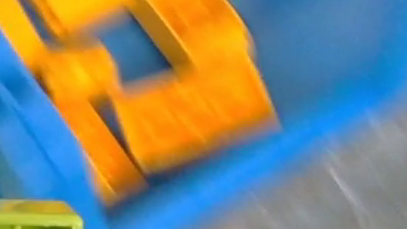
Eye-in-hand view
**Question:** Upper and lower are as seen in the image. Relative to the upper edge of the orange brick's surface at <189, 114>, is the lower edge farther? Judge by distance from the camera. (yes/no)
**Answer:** No.

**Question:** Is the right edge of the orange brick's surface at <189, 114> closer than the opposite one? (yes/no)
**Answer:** No.

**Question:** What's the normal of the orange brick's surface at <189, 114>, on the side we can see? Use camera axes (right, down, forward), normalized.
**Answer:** [0.32, -0.34, -0.88]

